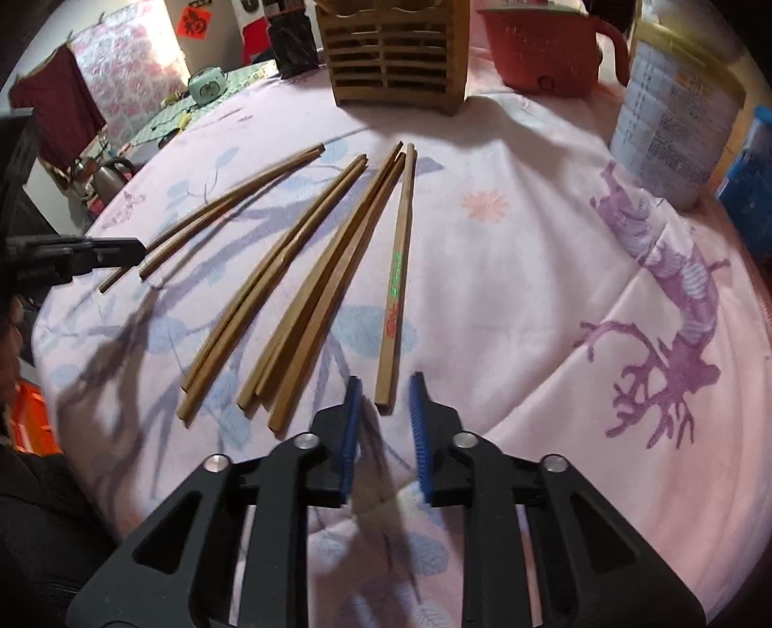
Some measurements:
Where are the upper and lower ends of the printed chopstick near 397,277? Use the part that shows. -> 412,143 and 382,411
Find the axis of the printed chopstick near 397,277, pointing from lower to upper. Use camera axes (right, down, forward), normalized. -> (0.11, -0.87, 0.47)
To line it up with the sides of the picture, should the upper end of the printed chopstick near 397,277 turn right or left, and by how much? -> Turn it left by 7°
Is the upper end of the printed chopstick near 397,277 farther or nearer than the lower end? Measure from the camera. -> Farther
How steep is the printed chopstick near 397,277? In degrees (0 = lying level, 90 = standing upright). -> 1°
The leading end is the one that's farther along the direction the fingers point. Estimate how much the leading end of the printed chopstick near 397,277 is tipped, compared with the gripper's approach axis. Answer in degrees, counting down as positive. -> -46
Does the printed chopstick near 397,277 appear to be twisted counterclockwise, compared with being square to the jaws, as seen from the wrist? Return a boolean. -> False
